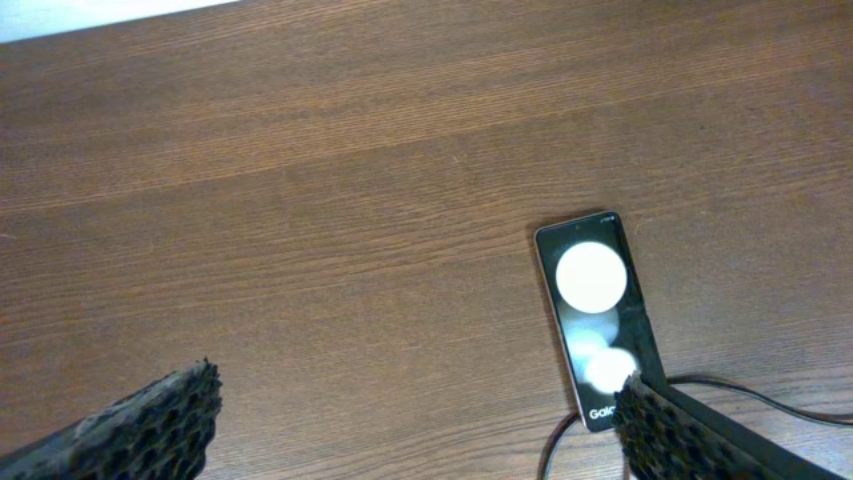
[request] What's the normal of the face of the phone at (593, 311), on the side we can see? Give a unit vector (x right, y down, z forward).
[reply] x=-0.01, y=-0.08, z=-1.00
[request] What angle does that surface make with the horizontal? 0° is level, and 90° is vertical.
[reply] 1 degree.
